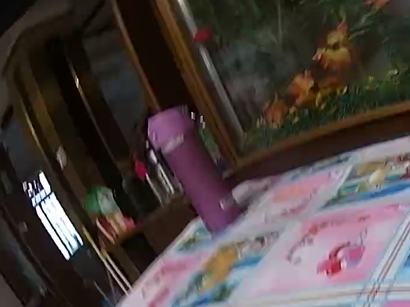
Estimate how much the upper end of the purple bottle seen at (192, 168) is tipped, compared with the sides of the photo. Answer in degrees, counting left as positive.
28
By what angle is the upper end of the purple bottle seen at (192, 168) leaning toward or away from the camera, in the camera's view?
2 degrees toward.
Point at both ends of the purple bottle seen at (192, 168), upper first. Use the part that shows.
(163, 109) and (226, 227)
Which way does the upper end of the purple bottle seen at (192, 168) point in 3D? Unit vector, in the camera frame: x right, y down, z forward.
[-0.49, -0.87, -0.02]
